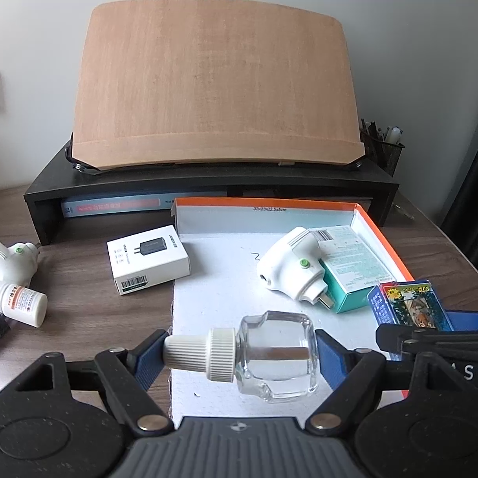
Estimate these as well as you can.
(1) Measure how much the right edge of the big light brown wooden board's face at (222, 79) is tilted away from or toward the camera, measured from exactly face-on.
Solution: 10° away from the camera
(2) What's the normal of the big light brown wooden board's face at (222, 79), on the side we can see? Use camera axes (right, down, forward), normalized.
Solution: [0.21, 0.05, -0.98]
